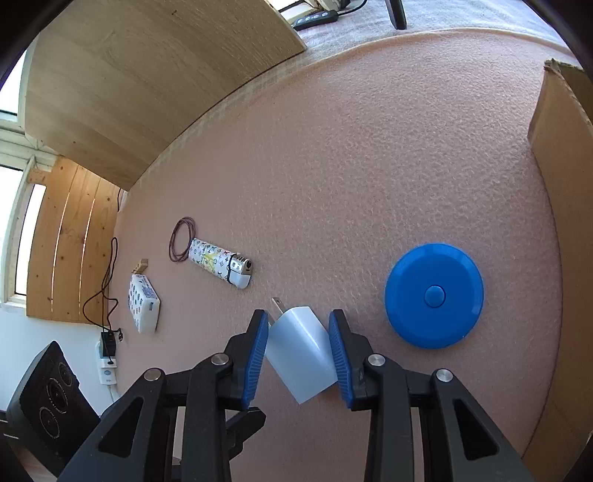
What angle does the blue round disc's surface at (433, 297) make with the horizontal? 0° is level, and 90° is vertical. 1 degree
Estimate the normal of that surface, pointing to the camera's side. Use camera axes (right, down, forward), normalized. (-0.55, -0.19, -0.81)
